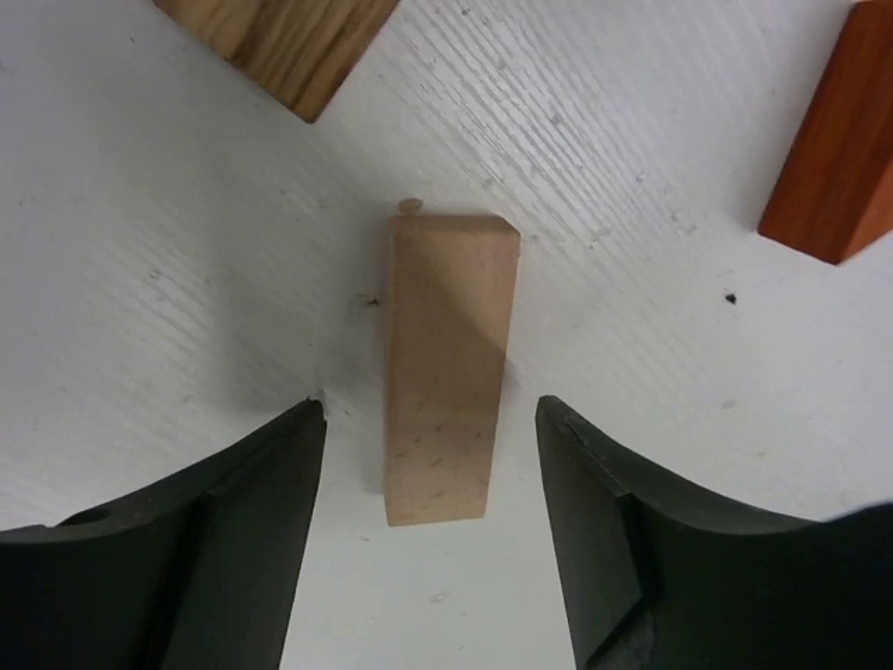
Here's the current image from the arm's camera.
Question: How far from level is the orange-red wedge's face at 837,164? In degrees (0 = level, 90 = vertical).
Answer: 86 degrees

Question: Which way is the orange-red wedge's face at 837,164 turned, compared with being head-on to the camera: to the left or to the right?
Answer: Left

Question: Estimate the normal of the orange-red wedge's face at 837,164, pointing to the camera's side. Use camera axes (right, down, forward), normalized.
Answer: (-0.95, -0.01, -0.31)

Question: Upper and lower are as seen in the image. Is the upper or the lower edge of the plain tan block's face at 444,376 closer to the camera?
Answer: Upper

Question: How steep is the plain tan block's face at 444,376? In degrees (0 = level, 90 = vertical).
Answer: 1 degree

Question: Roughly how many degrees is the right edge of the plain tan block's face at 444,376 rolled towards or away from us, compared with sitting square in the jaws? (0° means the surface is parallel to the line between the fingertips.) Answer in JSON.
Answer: {"direction": "away", "degrees": 13}

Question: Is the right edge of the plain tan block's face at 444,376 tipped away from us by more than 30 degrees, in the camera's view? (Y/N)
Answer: N

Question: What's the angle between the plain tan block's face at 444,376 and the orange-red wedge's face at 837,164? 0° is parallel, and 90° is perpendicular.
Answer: 87 degrees

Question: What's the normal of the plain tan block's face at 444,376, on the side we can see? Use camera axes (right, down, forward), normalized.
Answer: (0.22, 0.46, -0.86)

